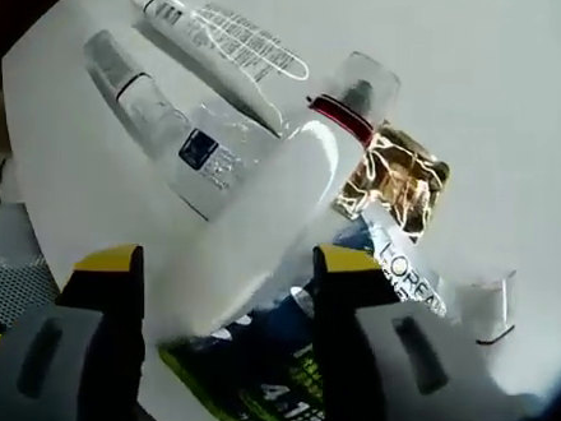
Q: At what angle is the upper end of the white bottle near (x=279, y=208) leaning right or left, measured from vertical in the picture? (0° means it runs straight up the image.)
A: 38 degrees right
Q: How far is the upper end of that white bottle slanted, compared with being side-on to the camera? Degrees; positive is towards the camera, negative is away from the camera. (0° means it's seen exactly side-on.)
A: -7
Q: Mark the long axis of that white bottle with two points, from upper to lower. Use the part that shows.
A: (x=377, y=64) and (x=161, y=335)
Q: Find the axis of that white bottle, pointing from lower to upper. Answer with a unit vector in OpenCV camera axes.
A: [0.61, -0.79, 0.07]
